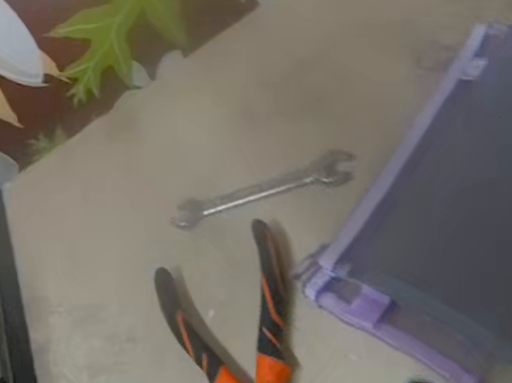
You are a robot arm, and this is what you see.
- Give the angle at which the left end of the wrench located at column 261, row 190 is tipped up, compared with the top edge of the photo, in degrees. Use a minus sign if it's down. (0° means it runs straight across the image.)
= -17
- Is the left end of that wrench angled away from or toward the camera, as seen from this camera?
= Away from the camera.
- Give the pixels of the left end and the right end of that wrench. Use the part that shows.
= column 172, row 218 and column 355, row 161
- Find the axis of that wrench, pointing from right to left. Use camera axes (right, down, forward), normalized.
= x=-0.93, y=0.30, z=0.22
